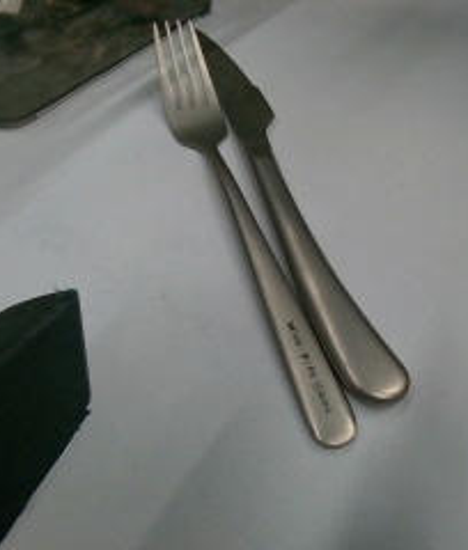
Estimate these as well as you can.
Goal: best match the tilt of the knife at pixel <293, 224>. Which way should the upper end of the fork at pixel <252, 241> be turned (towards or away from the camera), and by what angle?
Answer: Turn it away from the camera by 1°
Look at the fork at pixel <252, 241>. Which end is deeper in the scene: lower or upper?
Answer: Upper
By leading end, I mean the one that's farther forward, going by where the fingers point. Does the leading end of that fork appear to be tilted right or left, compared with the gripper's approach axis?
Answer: Left
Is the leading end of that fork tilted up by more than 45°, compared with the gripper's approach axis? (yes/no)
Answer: No
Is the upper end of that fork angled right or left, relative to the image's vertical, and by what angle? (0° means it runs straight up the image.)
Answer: Left by 24°
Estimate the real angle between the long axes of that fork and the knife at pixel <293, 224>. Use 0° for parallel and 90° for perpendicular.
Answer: 3°
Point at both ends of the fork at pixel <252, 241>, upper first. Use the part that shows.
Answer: <155, 23> and <343, 444>
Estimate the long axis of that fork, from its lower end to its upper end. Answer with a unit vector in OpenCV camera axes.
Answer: x=-0.29, y=-0.75, z=0.60
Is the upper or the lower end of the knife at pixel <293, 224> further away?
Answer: Upper
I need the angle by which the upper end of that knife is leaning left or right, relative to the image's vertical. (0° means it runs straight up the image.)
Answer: Left by 24°
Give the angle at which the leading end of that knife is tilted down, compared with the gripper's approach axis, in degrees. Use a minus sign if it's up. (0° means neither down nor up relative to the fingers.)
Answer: -35
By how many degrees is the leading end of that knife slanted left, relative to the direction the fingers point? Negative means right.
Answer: 21
